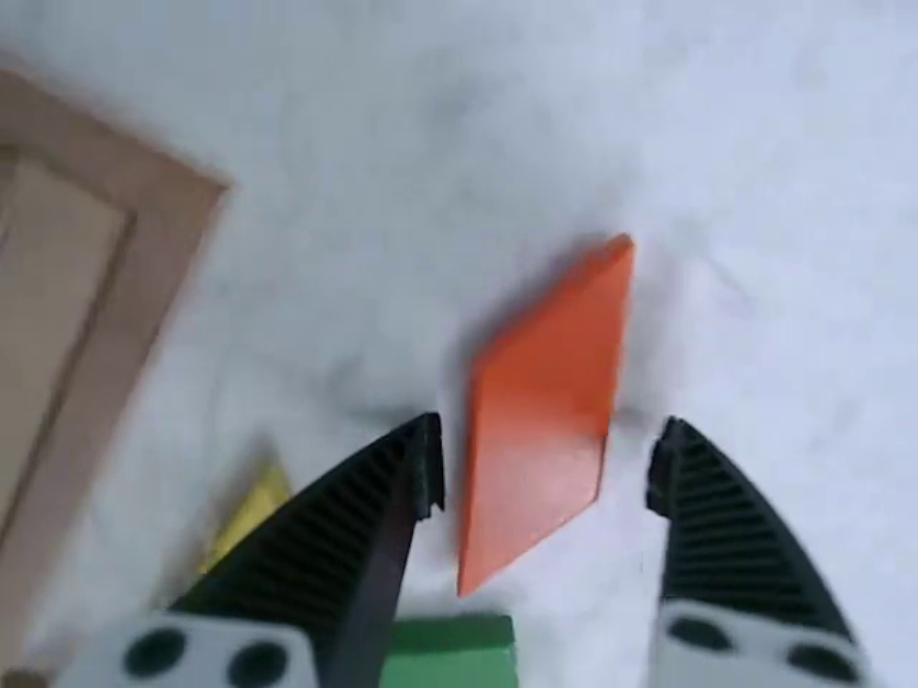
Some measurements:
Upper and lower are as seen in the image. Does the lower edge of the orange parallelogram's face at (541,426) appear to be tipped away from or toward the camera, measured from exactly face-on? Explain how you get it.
Normal (right, down, forward): [0.10, 0.36, -0.93]
Result: Away from the camera.
